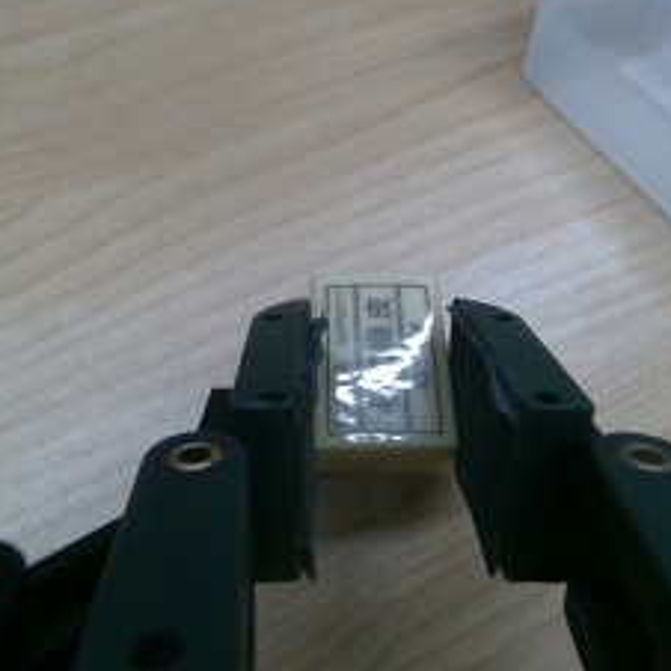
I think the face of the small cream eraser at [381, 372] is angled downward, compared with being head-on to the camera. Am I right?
no
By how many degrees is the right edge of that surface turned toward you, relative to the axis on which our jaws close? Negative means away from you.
-1
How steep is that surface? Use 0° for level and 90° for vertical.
1 degree
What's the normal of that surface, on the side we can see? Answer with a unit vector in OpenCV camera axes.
x=0.05, y=-0.50, z=-0.87
